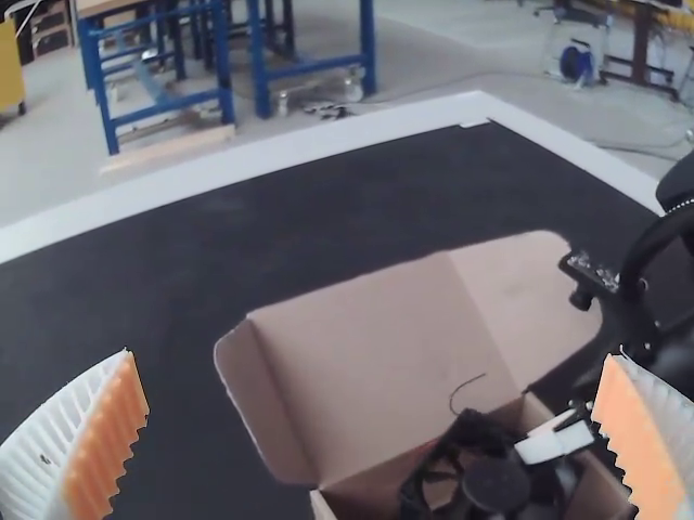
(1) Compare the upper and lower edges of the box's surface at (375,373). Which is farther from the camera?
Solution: Upper
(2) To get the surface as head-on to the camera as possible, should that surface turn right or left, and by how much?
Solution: Turn it left by 15°
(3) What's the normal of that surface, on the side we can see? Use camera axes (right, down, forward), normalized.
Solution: (0.21, -0.42, -0.88)
